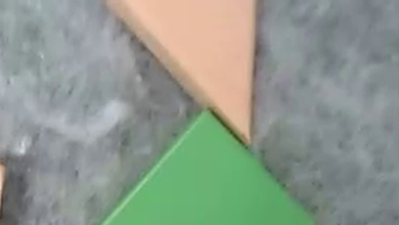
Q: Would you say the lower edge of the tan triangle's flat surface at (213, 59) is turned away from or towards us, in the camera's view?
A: Towards us
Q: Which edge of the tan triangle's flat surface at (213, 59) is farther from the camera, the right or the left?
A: The right edge
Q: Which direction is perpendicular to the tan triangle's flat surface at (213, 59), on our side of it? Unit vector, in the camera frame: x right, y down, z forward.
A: x=0.25, y=-0.11, z=-0.96
